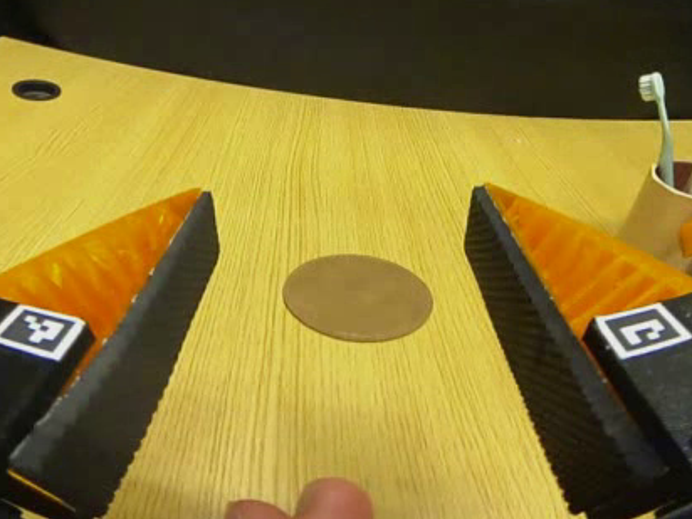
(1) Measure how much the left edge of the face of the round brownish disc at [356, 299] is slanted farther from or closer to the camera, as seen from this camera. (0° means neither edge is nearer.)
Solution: closer to the camera by 13°
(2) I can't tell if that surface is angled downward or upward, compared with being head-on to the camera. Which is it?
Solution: upward
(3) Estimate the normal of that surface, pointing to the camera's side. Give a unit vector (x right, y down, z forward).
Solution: (0.16, -0.73, -0.67)
